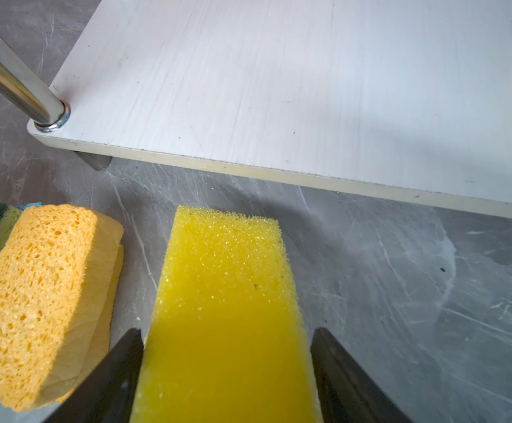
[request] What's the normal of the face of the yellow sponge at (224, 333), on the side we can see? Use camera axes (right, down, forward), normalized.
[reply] x=0.20, y=-0.76, z=-0.62
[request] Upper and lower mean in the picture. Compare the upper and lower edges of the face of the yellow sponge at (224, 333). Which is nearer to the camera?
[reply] Lower.
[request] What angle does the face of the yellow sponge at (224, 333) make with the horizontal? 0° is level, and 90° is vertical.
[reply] 33 degrees.
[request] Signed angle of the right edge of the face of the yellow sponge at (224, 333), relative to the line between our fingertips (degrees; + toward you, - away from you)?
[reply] -7
